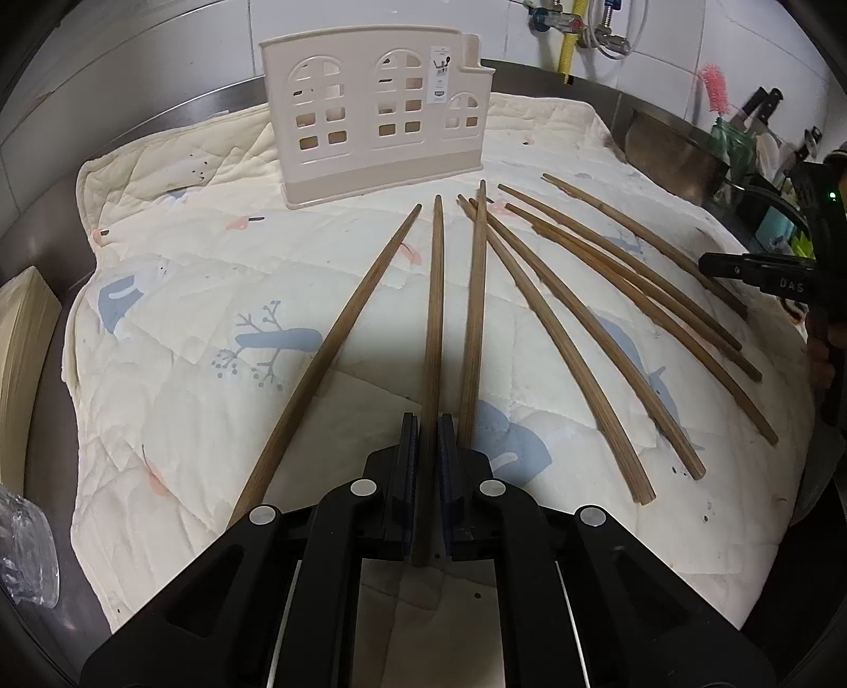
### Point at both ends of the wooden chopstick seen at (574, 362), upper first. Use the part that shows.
(484, 228) and (646, 503)

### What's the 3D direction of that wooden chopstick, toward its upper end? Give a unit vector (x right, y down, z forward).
[-0.27, -0.77, 0.58]

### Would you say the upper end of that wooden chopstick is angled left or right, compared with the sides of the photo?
Left.

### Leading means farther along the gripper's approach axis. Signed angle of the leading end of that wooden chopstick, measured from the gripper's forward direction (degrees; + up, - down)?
37

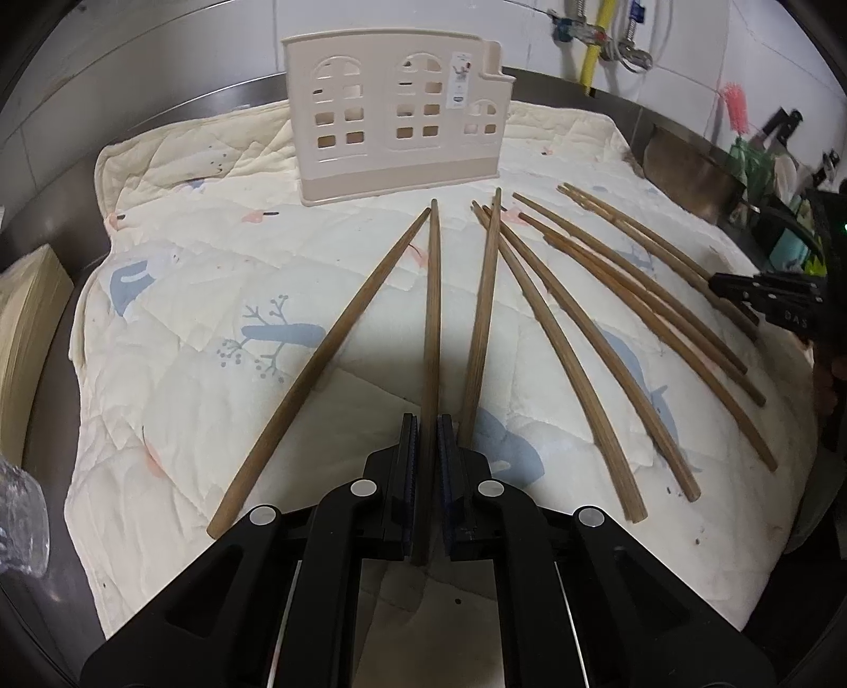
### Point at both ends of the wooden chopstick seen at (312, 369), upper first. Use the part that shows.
(430, 209) and (214, 539)

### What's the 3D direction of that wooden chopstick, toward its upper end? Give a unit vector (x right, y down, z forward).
[0.34, -0.72, 0.60]

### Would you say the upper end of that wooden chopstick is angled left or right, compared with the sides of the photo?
Right.

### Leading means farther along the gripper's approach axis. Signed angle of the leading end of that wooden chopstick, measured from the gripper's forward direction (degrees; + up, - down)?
35

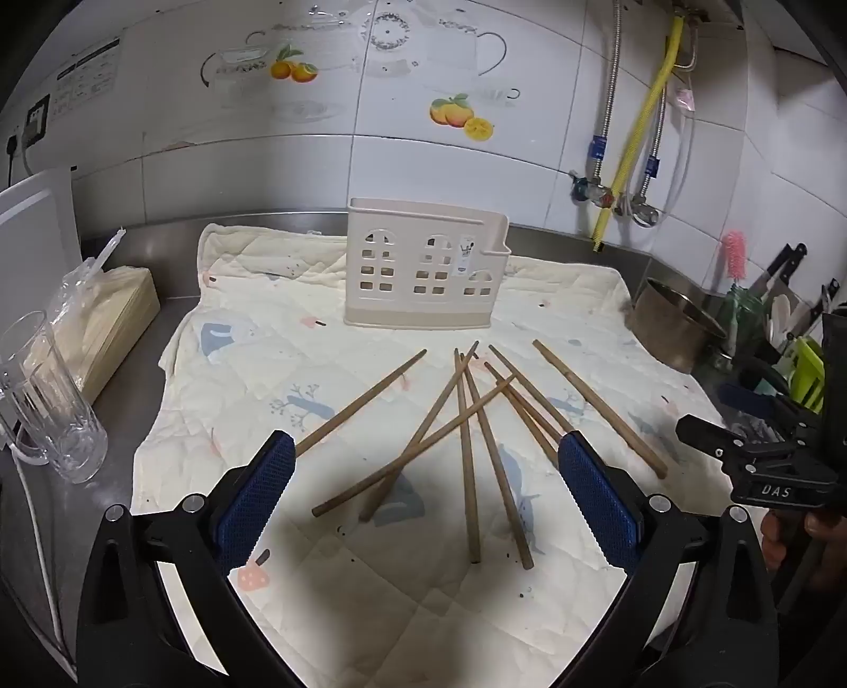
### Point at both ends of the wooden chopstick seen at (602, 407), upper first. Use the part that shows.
(533, 341) and (666, 475)

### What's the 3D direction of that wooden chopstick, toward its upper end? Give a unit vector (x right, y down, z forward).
[-0.41, -0.57, 0.72]

